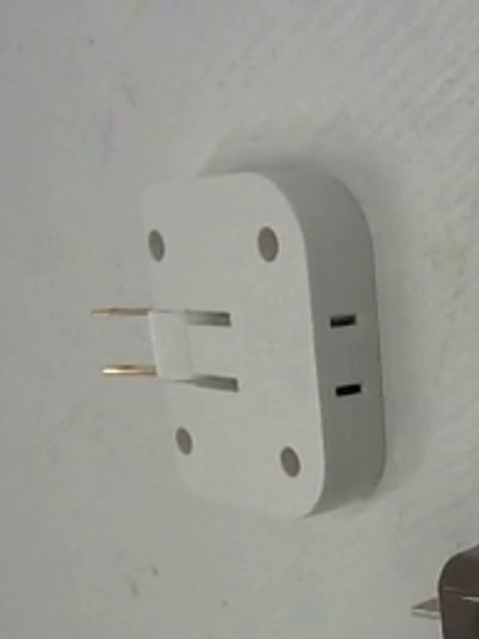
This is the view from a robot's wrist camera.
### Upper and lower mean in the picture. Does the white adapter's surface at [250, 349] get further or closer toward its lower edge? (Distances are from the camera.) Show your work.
Normal (right, down, forward): [-0.81, 0.11, -0.58]
Result: further

